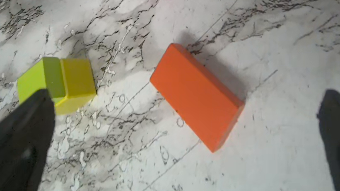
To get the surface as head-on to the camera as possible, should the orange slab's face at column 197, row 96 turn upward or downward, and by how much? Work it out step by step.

Normal (right, down, forward): (-0.53, 0.06, -0.85)
Result: Turn it 5 deg upward

